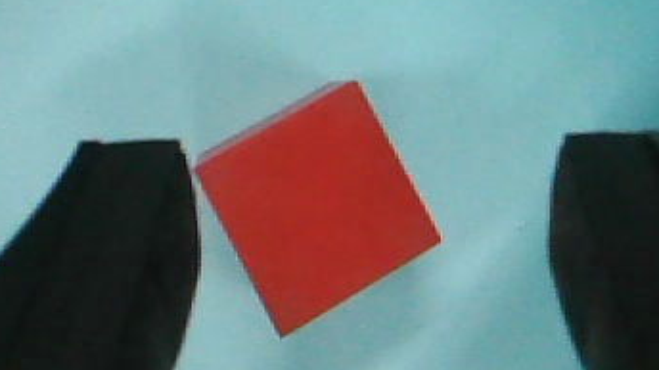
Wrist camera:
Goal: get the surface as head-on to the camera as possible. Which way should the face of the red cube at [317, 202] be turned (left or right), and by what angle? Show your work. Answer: Normal (right, down, forward): [0.13, 0.01, -0.99]
Result: turn it left by 7 degrees
